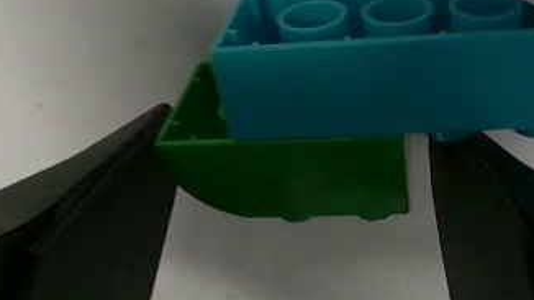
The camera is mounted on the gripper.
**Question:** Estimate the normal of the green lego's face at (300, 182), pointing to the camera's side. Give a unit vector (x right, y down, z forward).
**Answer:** (-0.19, 0.73, -0.66)

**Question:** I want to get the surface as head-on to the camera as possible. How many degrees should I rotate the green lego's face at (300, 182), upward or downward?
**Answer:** turn it up by 51 degrees

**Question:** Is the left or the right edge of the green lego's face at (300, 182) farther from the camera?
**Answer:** left

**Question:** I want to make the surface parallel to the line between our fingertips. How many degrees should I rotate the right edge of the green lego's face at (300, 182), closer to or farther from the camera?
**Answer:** turn it farther from the camera by 7 degrees

